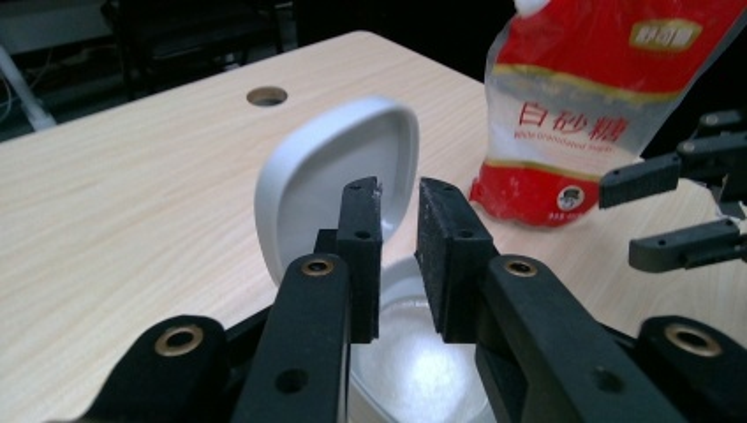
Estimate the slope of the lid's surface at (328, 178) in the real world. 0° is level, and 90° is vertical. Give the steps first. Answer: Normal (right, down, forward): (0.76, 0.45, -0.47)
Up: (0.08, -0.69, -0.72)
Result: 85°
